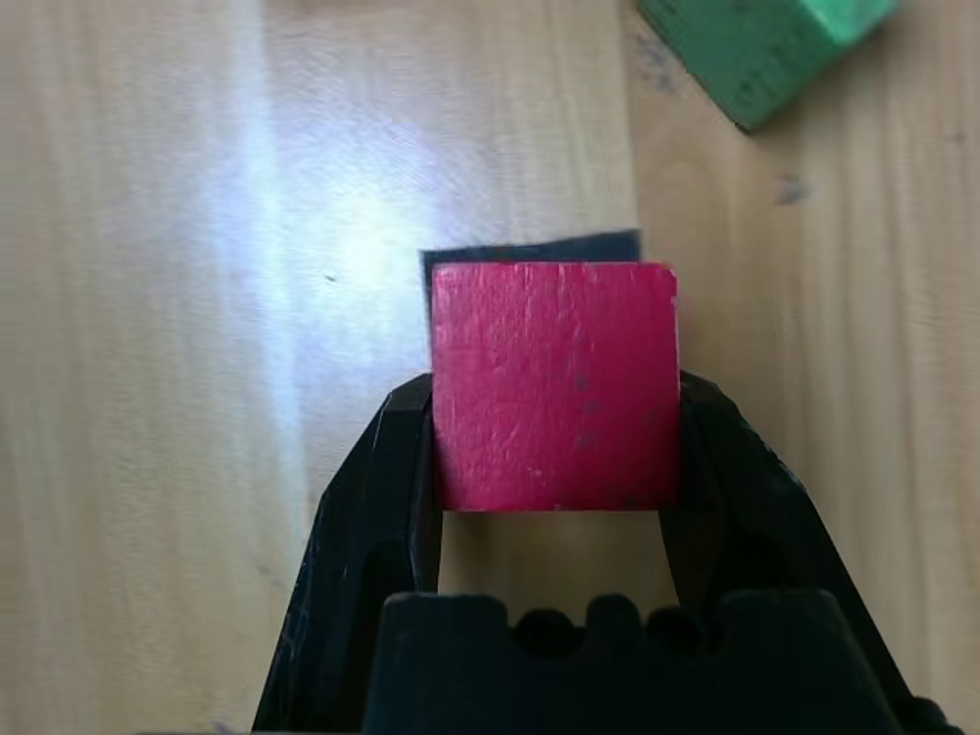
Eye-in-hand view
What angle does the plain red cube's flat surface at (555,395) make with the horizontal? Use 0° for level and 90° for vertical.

1°

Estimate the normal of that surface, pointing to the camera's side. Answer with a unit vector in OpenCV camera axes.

x=0.01, y=-0.02, z=-1.00

